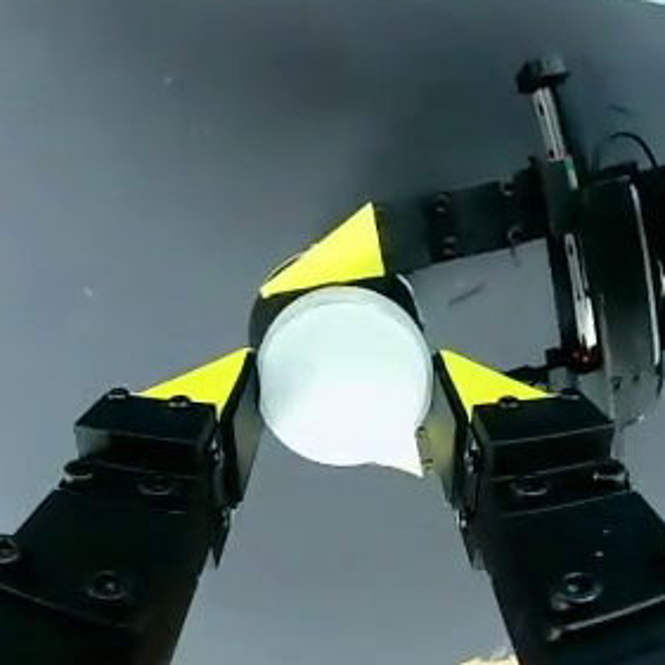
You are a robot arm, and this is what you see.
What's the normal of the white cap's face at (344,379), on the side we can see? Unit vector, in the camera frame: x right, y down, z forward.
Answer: (-0.07, 0.10, -0.99)
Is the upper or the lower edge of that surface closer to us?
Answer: Upper.
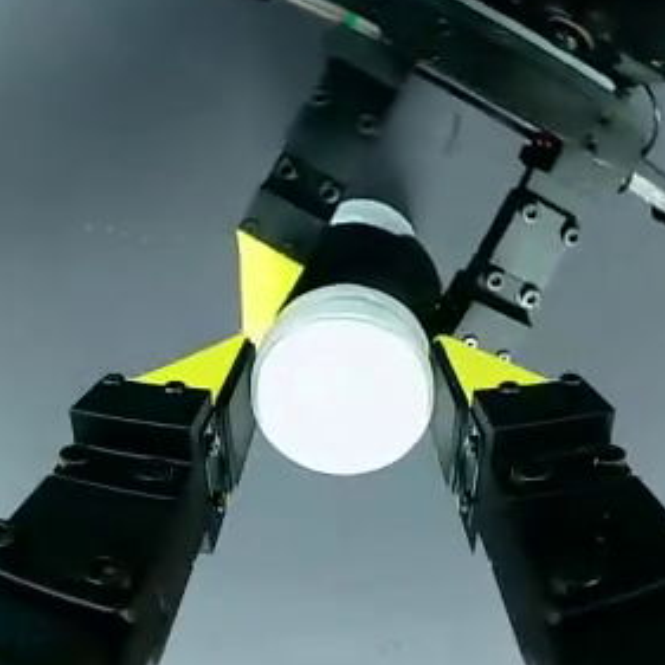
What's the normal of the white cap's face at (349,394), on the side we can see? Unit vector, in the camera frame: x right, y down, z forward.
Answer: (-0.05, 0.27, -0.96)
